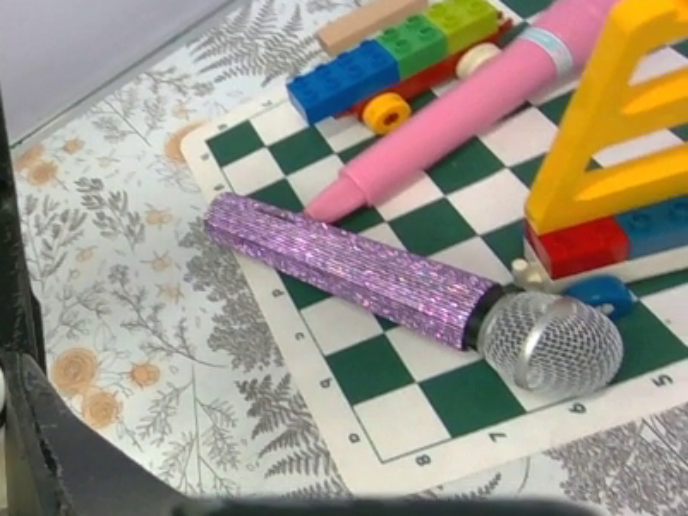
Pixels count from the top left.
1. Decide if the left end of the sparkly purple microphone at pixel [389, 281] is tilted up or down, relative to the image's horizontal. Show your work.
Ends: left [209, 208]; right [615, 373]
Result: up
